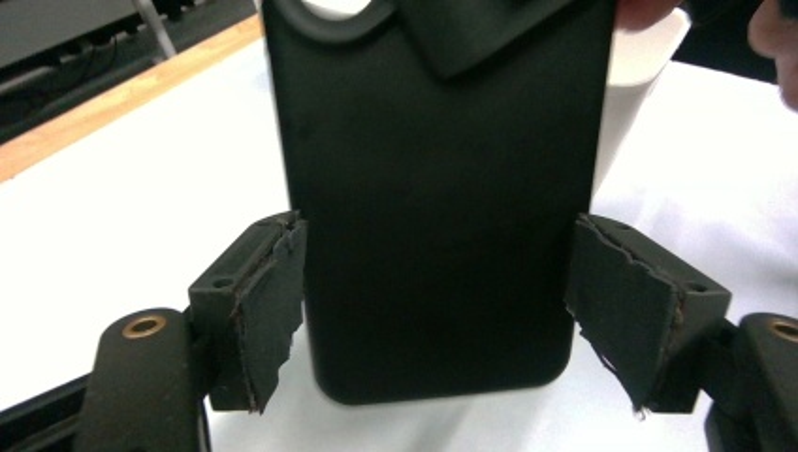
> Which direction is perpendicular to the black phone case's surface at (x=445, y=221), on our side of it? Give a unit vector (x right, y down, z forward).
[0.08, 0.39, -0.92]
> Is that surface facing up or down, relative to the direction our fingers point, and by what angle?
6° down
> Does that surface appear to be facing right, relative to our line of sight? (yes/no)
yes
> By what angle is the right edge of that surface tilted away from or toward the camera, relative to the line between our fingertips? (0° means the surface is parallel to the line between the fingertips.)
4° away from the camera
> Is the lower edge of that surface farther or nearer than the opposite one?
farther
